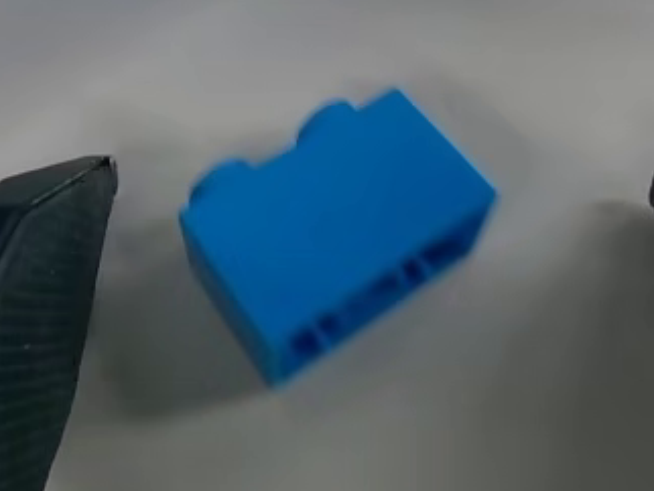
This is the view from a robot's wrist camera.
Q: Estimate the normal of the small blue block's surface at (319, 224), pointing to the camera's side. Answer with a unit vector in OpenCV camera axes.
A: [0.02, -0.44, -0.90]
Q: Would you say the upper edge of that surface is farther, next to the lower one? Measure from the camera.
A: Yep.
